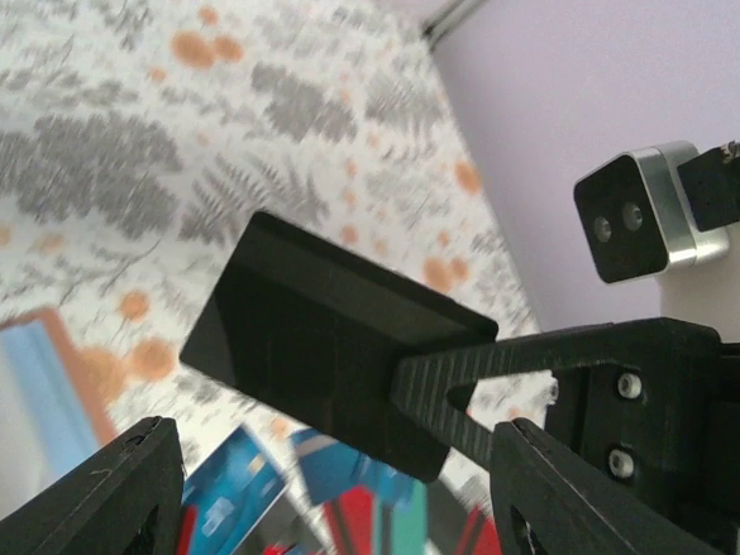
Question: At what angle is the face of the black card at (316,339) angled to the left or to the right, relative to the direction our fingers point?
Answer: 8 degrees right

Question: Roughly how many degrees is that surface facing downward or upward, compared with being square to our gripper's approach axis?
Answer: 37 degrees up

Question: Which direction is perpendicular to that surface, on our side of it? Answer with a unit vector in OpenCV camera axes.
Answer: x=0.16, y=-0.17, z=-0.97

